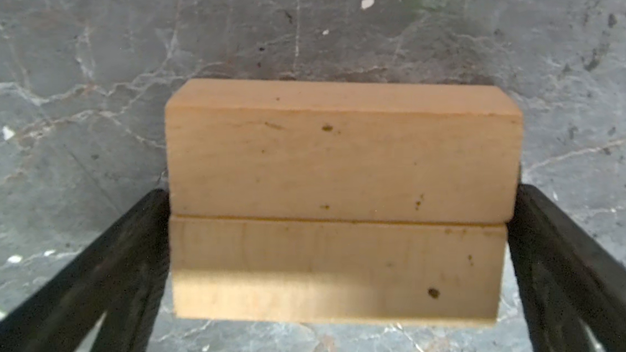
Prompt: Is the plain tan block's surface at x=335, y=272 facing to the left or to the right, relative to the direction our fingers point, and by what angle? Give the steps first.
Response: Normal (right, down, forward): [-0.07, 0.56, -0.83]
Fingers: [0.04, -0.77, 0.64]
Result: To the left by 1 degree.

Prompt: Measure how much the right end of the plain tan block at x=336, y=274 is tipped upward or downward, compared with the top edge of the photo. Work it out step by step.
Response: Ends: right x=514, y=278; left x=159, y=270
Result: Downward by 1 degree.

